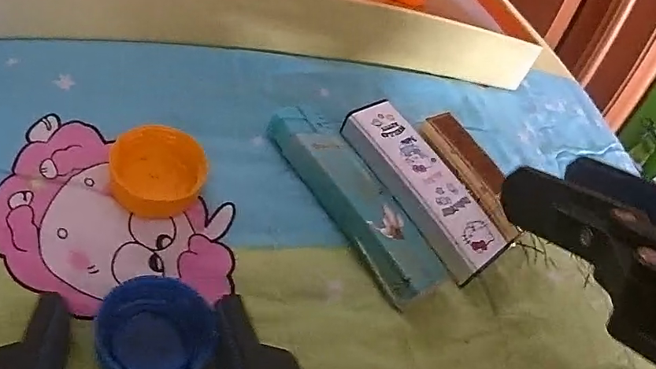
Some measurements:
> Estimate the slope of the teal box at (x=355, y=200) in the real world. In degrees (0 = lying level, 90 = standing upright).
1 degree
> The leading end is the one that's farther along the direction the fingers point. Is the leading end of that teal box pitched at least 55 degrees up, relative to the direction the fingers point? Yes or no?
No
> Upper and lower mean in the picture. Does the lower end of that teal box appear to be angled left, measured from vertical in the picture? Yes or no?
No
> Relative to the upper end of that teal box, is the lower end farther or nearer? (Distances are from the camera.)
Nearer
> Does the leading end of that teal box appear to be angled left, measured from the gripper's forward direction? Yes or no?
Yes
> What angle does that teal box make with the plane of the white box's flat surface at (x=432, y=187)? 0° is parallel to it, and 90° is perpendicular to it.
0 degrees
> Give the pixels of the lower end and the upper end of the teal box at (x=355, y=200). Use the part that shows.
(x=424, y=296) and (x=281, y=108)
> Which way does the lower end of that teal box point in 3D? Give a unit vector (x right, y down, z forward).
[0.58, 0.74, -0.34]
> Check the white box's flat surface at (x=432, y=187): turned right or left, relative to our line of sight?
Right
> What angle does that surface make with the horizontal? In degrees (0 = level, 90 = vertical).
4 degrees
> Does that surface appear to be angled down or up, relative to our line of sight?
Up
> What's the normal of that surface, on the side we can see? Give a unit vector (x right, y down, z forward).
[0.31, -0.59, -0.74]
